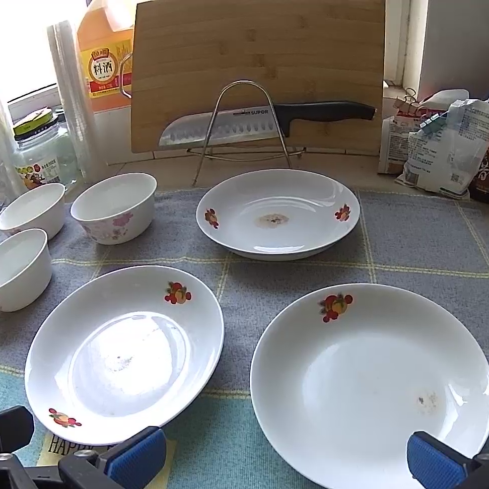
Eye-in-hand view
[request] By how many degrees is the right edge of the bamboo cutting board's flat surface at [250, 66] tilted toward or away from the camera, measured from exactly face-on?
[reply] 9° toward
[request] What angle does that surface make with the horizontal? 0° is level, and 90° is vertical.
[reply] 67°
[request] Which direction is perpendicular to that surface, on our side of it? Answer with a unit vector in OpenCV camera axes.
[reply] (-0.17, 0.24, -0.96)
